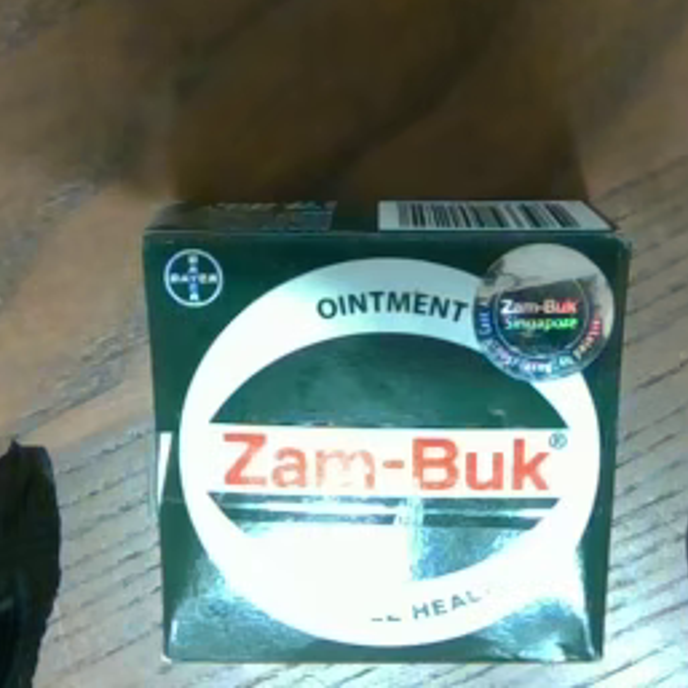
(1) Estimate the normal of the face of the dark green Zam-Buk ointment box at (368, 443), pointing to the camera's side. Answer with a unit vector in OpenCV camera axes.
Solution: [-0.04, 0.32, -0.95]
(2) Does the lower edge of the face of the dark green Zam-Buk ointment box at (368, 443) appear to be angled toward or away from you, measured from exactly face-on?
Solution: away
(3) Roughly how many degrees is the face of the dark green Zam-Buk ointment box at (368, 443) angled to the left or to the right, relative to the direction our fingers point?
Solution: 0 degrees
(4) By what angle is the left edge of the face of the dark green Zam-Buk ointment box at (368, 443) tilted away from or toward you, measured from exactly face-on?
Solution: 1 degree away
